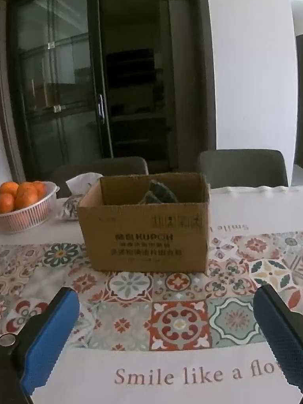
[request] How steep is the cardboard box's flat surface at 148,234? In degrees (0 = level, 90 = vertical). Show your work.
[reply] Normal (right, down, forward): x=-0.14, y=0.44, z=-0.89
Up: x=-0.09, y=-0.90, z=-0.42
Result: 89°
